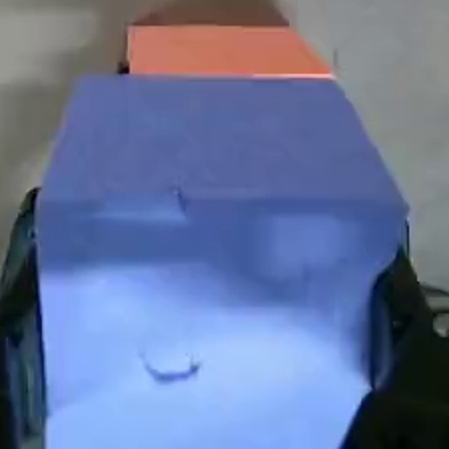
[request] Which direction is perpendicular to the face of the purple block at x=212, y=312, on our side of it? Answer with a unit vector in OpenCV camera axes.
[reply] [0.06, 0.47, -0.88]
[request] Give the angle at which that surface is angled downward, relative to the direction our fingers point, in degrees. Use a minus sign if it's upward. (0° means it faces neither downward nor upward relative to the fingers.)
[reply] 4
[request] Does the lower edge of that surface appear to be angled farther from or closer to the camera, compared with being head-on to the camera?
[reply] Farther from the camera
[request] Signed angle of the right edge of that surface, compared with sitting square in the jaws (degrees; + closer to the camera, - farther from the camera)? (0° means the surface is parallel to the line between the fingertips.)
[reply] -7
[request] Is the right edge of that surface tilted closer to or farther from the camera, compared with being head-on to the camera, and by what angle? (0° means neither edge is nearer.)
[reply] Farther from the camera by 3 degrees
